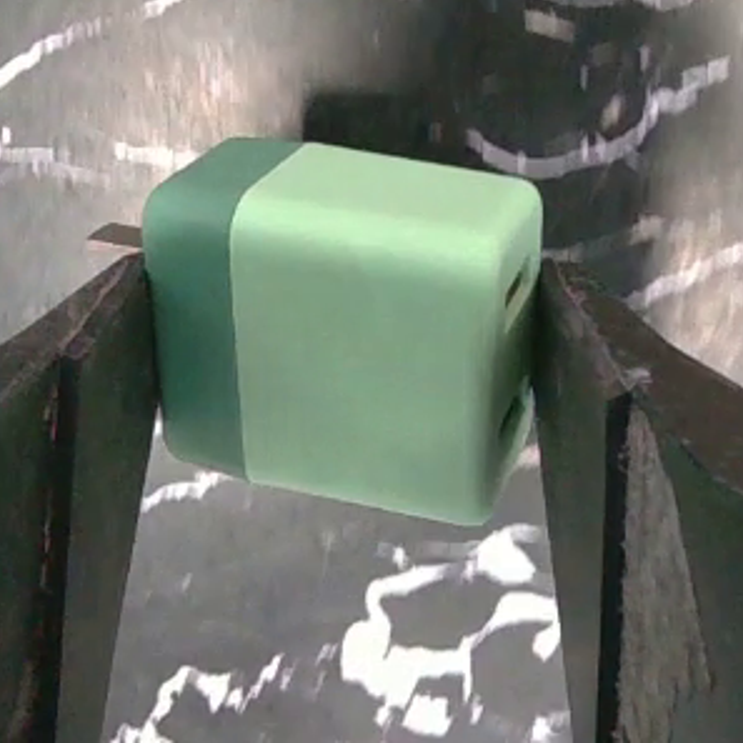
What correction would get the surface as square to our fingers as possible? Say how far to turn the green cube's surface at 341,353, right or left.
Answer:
Turn it 19 degrees right
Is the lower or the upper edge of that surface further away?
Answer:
Lower
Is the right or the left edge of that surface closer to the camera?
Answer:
Right
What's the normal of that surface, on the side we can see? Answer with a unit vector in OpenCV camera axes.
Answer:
(-0.30, 0.48, -0.82)
